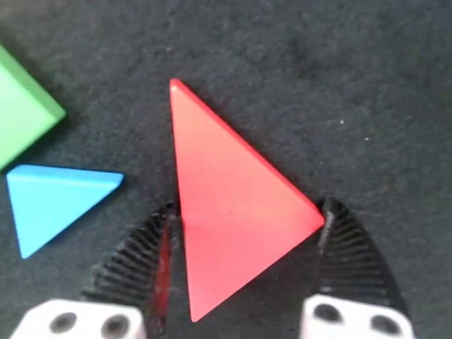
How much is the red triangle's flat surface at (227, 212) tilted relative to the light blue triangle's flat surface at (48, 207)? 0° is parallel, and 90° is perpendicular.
3 degrees
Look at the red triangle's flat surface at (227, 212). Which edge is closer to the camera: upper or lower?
The upper edge
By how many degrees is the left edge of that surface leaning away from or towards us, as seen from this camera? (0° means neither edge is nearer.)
1 degree towards us
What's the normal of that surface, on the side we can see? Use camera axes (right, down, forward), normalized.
[0.00, 0.44, -0.90]
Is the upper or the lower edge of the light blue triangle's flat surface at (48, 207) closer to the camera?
The upper edge
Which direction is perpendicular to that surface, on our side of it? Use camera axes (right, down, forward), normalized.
[0.06, 0.42, -0.91]
